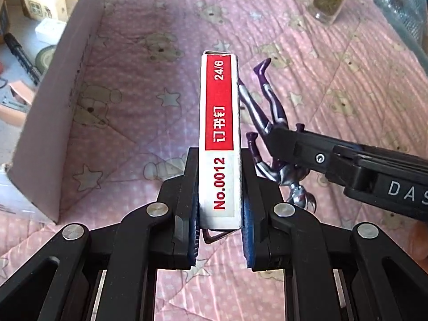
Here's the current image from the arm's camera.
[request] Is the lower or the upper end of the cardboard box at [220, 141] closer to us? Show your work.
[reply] Ends: lower [220, 230]; upper [220, 51]
Axis, upper to lower (right, down, forward): [-0.01, 0.98, -0.20]
Result: The lower end
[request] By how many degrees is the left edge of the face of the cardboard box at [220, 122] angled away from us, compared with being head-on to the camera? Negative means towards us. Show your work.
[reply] Normal (right, down, forward): [0.01, -0.23, -0.97]
Result: -2
